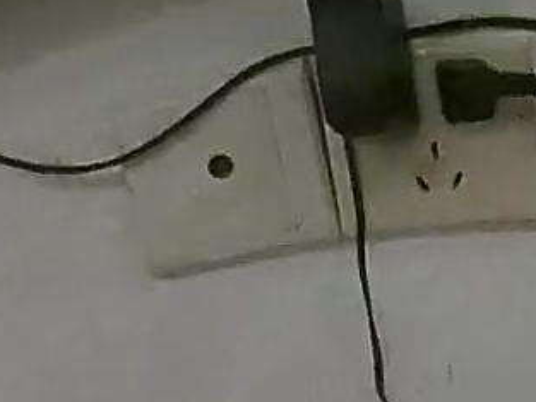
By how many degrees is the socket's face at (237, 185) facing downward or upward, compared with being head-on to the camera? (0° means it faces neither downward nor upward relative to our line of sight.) downward by 1°
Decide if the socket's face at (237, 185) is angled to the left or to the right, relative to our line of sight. to the left
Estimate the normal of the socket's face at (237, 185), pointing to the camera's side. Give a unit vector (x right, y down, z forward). (-0.26, 0.03, -0.96)
